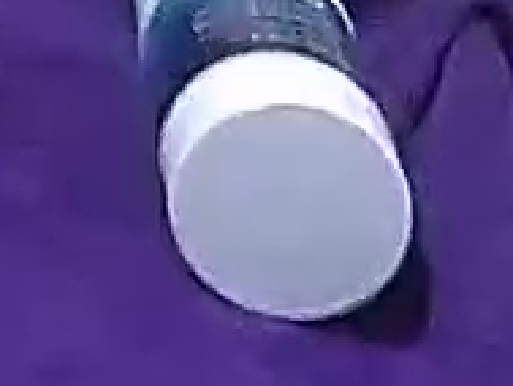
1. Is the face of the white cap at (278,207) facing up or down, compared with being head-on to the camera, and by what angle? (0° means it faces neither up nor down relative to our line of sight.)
Down by 26 deg
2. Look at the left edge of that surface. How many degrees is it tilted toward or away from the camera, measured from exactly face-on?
Toward by 4 deg
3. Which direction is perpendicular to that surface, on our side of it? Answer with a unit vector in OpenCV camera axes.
[0.06, 0.42, -0.90]
